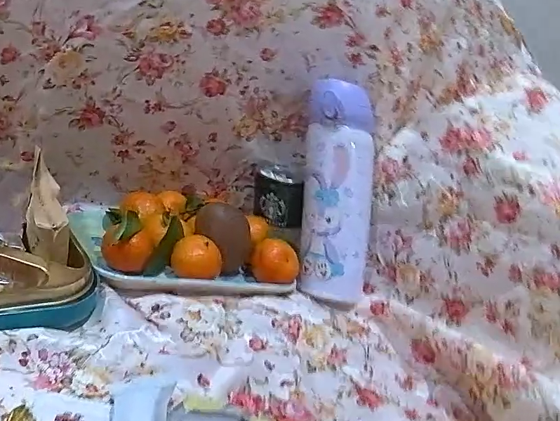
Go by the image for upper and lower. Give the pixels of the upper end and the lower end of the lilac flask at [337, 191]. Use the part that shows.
[335, 78] and [328, 305]
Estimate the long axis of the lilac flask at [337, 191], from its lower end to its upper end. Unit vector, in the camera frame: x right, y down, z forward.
[0.08, -1.00, -0.01]
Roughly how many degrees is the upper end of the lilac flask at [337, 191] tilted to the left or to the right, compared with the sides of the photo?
2 deg right
